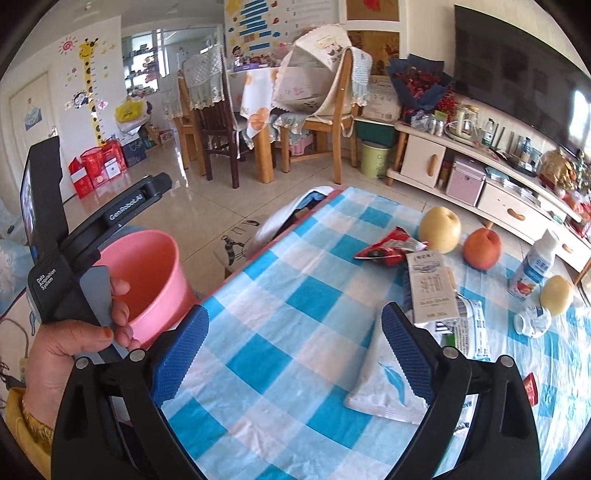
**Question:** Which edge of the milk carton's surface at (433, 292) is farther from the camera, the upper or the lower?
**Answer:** the upper edge

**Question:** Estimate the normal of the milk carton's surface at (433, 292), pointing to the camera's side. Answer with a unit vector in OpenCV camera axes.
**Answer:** (-0.39, -0.81, -0.44)

